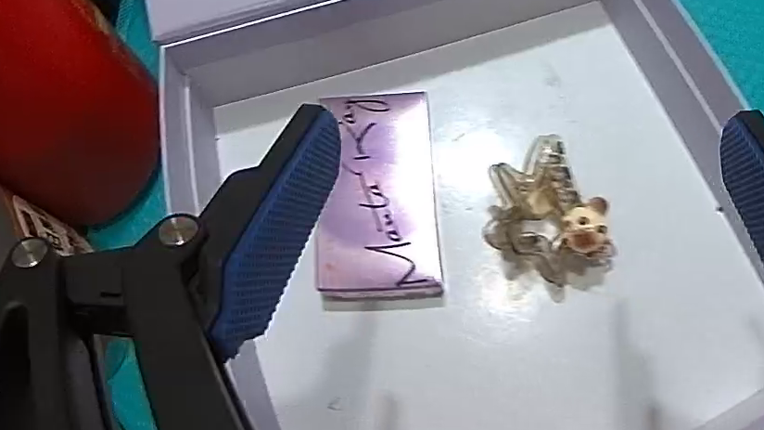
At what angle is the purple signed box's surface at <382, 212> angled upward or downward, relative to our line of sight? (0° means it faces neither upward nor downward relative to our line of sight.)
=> 16° up.
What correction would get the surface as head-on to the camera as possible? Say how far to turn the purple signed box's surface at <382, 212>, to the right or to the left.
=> Turn it 8° right.
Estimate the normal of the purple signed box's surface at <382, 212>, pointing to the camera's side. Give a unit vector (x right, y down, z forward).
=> x=-0.13, y=-0.27, z=-0.95
